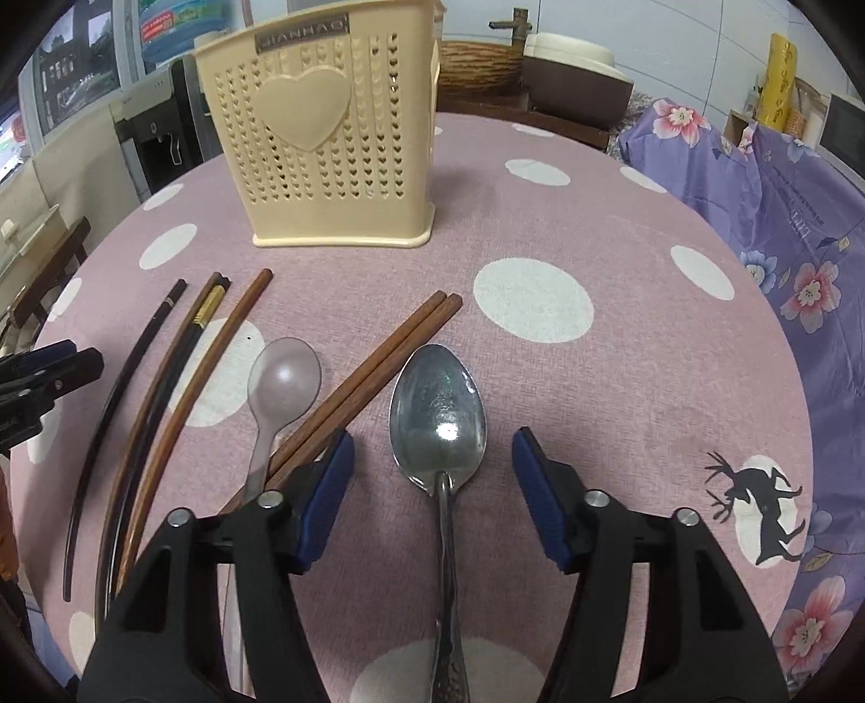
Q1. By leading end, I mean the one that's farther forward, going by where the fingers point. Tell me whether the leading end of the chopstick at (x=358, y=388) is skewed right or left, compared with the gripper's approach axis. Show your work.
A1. Ends: upper (x=455, y=291); lower (x=265, y=487)
Axis, lower to upper (right, down, forward): [0.59, -0.65, 0.48]
Fingers: [0.00, -0.26, 0.96]
Result: Right

